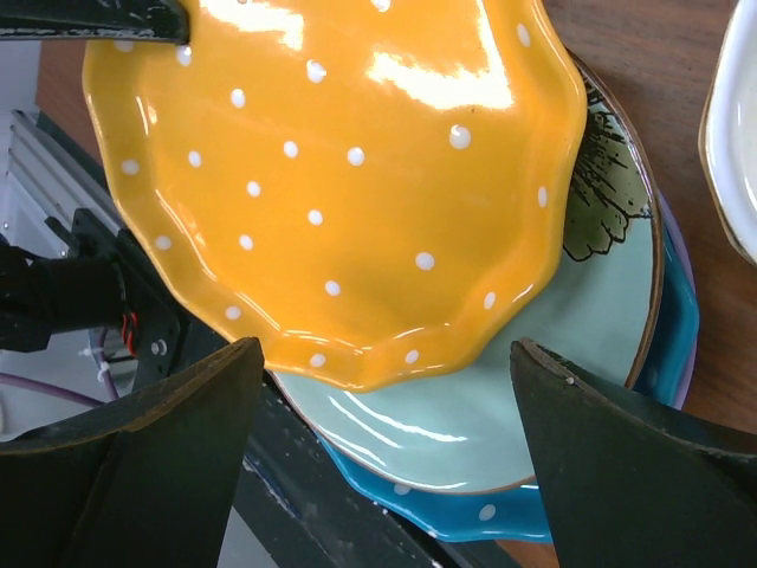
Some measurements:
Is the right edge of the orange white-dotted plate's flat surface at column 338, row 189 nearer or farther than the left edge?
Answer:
Nearer
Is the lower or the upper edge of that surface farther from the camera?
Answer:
The lower edge
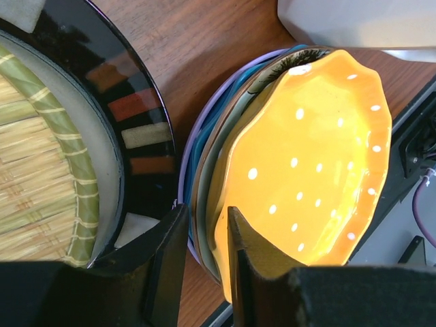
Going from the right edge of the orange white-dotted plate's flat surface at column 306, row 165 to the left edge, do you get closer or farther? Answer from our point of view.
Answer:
Closer
